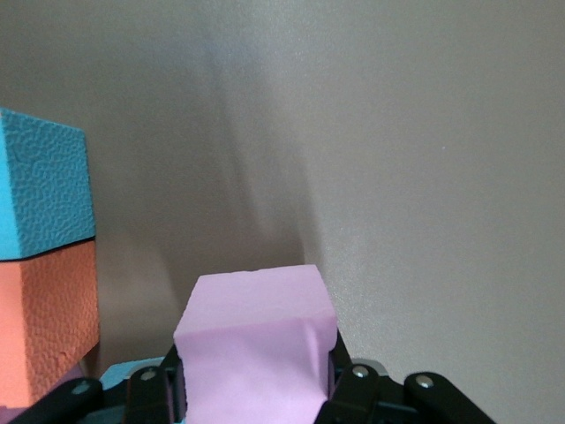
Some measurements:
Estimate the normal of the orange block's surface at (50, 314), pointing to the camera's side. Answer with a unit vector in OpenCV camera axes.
(1.00, -0.02, 0.02)
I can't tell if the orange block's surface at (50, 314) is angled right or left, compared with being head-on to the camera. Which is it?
right
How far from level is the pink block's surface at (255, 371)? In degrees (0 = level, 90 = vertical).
11 degrees
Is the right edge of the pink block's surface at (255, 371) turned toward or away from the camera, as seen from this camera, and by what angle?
away by 2 degrees
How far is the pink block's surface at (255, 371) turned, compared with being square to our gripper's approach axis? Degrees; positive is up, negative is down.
-8
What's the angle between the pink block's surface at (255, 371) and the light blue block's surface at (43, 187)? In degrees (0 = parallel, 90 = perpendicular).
89 degrees
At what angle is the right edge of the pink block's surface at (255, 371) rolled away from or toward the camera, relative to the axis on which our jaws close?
away by 5 degrees
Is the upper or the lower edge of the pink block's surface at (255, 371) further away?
lower
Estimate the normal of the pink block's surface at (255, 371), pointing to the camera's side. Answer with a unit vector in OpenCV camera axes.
(0.09, 0.25, -0.96)
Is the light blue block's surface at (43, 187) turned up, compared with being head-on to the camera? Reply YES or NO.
YES
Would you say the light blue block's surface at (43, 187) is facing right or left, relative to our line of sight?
right
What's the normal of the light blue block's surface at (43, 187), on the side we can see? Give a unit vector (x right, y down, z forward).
(0.99, -0.09, 0.05)
